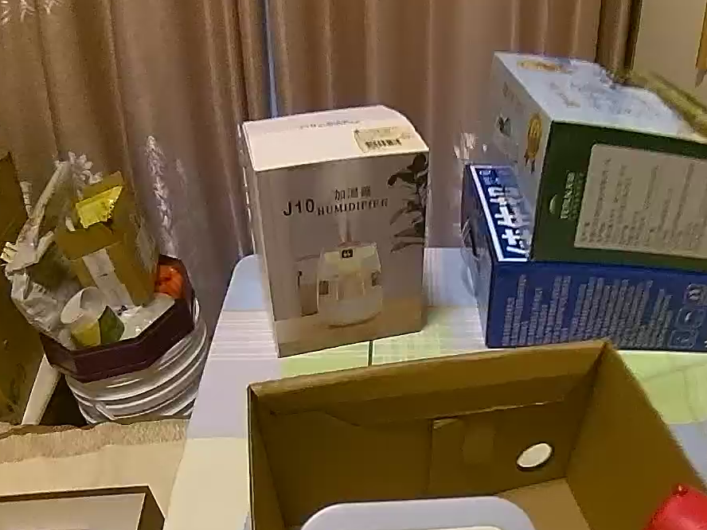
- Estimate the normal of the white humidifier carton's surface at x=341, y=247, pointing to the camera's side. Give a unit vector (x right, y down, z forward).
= x=0.23, y=0.49, z=-0.84
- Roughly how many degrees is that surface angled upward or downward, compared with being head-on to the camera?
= 29 degrees downward
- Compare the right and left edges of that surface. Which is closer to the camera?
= The left edge
